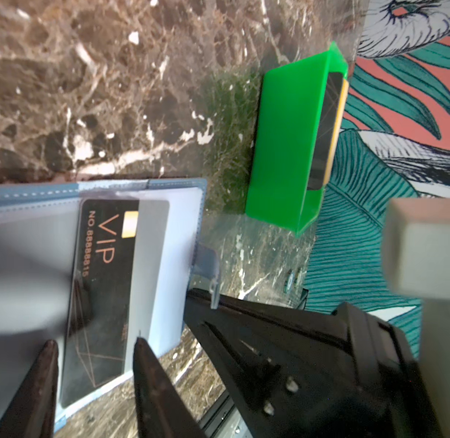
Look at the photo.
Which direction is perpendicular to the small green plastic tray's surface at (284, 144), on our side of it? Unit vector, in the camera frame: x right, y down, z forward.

[-0.60, 0.13, -0.79]

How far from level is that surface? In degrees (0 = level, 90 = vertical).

76 deg.

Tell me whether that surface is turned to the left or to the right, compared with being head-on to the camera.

Left.

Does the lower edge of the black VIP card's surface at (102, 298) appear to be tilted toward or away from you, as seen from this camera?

Away.

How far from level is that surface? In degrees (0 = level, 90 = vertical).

2 deg.

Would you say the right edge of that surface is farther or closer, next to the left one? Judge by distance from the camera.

Farther.

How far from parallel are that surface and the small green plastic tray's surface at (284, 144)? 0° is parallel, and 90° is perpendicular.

77 deg.

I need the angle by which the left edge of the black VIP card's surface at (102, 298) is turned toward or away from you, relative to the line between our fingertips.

Toward by 37 deg.

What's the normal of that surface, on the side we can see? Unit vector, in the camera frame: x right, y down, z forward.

[0.91, 0.20, -0.38]

